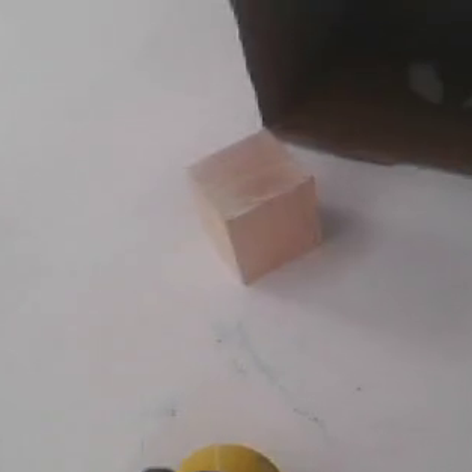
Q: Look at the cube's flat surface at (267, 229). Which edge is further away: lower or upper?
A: the lower edge
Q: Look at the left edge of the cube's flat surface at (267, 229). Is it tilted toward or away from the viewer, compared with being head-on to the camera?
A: toward the viewer
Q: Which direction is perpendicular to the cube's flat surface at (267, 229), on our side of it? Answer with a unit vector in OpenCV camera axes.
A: x=0.45, y=0.57, z=-0.69
